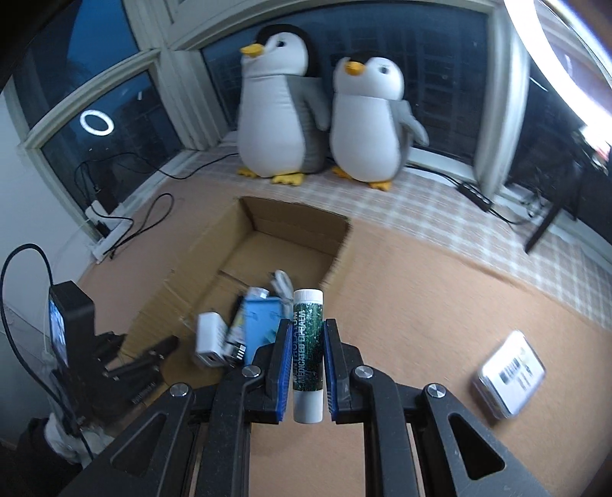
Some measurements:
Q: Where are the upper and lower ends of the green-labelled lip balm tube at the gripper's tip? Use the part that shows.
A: (308, 289) and (309, 423)
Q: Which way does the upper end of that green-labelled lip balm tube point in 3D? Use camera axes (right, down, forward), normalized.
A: (-0.01, -0.95, 0.30)
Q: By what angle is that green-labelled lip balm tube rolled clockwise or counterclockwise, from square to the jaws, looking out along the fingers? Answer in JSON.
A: {"direction": "counterclockwise", "degrees": 1}
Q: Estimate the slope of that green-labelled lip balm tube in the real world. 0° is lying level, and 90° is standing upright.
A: 22 deg
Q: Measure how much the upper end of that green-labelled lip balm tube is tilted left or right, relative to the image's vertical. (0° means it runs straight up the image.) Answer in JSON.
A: {"direction": "left", "degrees": 1}
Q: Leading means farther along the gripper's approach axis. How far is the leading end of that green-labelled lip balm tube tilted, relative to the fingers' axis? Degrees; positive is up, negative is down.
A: 62
